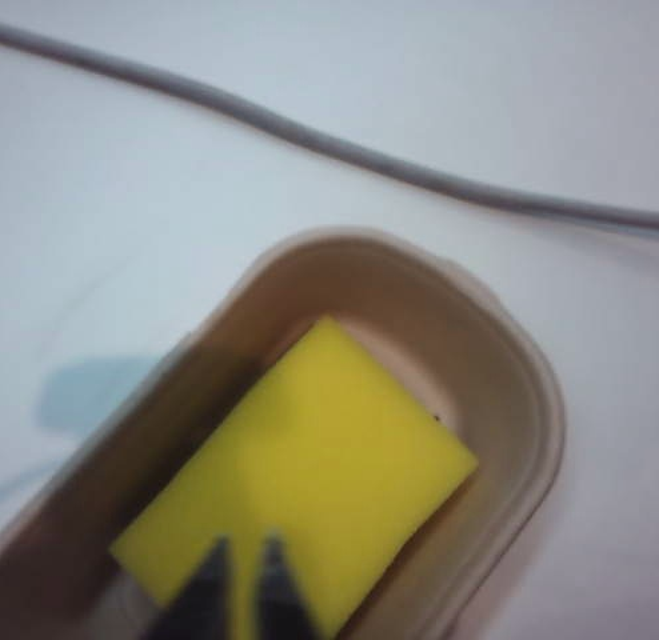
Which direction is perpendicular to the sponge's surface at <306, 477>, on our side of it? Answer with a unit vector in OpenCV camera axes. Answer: x=0.10, y=-0.22, z=-0.97
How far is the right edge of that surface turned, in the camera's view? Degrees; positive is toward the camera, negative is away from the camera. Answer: -3
